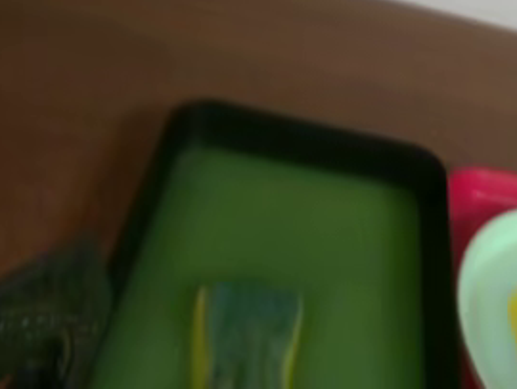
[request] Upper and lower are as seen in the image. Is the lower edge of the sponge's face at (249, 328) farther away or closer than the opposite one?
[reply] Closer.
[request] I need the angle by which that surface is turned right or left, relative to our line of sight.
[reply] 6° right.
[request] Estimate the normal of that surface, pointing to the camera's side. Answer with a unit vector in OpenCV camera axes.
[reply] [0.10, -0.63, -0.77]
